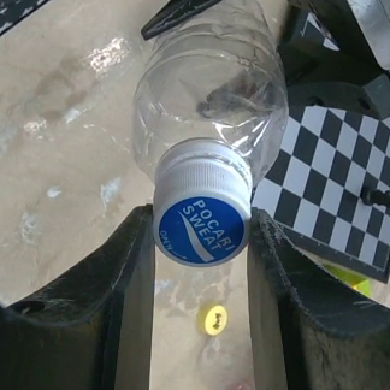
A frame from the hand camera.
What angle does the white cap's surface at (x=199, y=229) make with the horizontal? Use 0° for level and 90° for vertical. 43°.
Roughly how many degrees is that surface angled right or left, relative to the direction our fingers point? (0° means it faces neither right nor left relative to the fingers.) 0°.
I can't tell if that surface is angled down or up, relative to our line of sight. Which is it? Down.
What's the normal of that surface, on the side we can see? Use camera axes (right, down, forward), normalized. x=-0.02, y=0.44, z=-0.90
